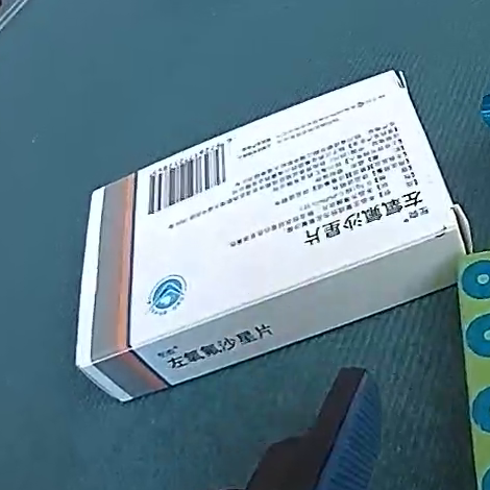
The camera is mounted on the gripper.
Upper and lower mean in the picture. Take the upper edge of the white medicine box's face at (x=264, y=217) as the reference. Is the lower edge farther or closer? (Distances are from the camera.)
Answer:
closer
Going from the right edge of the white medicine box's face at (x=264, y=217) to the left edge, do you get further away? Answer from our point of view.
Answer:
yes
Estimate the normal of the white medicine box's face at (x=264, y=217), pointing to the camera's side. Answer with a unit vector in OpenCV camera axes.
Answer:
x=-0.43, y=-0.58, z=-0.69
